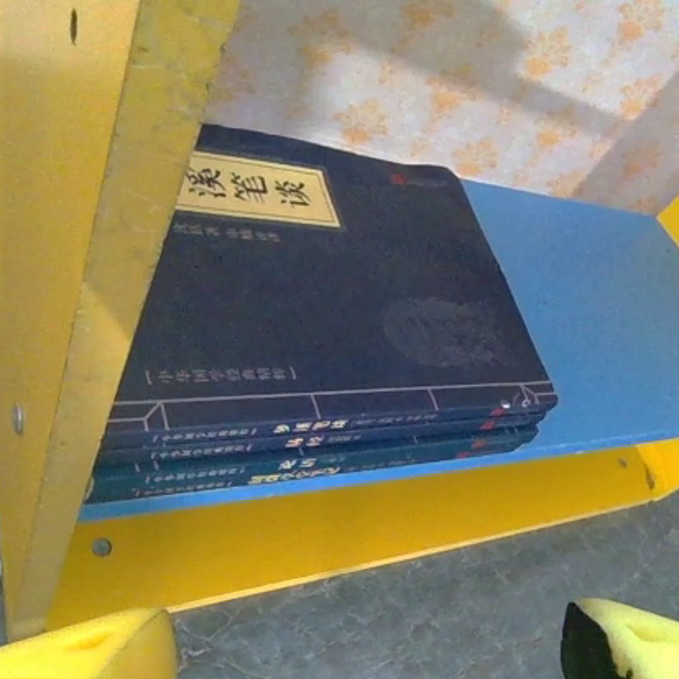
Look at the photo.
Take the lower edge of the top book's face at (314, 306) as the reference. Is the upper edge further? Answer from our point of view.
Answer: yes
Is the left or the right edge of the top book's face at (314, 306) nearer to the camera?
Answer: the left edge
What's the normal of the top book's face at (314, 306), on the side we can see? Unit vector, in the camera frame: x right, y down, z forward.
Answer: x=0.42, y=-0.56, z=-0.71
